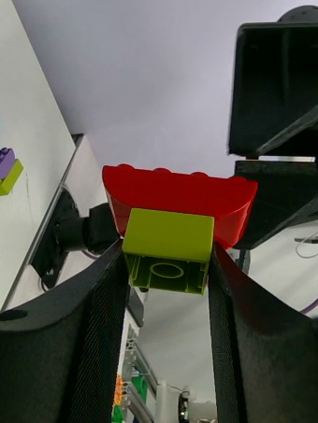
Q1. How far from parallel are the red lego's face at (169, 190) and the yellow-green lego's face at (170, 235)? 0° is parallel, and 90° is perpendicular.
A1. 2°.

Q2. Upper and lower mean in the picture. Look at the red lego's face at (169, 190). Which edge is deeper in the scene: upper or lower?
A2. Upper.

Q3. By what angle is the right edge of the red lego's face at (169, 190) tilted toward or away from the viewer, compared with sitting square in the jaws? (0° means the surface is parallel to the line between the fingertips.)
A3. 0°.

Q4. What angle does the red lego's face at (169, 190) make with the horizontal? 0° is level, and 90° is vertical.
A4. 78°.

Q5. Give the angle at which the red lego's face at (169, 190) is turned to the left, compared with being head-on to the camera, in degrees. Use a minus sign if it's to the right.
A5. 2

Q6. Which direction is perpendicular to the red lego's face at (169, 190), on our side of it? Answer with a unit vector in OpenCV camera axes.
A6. (-0.05, -0.48, -0.87)

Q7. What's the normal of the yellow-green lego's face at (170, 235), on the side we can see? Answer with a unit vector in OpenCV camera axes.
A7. (-0.04, -0.51, -0.86)

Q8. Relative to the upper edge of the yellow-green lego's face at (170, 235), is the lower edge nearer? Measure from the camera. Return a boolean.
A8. True

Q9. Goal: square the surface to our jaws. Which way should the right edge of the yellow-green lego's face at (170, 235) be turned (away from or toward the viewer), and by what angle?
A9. Turn it 1° toward the viewer.

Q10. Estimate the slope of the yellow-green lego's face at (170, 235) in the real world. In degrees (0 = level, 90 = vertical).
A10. 78°.

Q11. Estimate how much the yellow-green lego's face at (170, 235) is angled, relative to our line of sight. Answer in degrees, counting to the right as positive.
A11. -1

